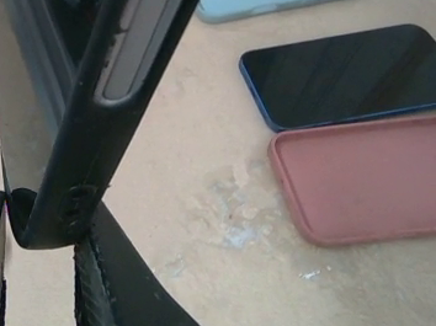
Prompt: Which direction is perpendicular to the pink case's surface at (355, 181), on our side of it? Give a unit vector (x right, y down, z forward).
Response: (0.22, -0.41, -0.88)

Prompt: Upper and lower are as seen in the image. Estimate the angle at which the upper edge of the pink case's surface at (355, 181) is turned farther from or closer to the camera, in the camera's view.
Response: 26 deg farther.

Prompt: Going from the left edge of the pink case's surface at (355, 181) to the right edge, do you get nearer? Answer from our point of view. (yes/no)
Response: No.

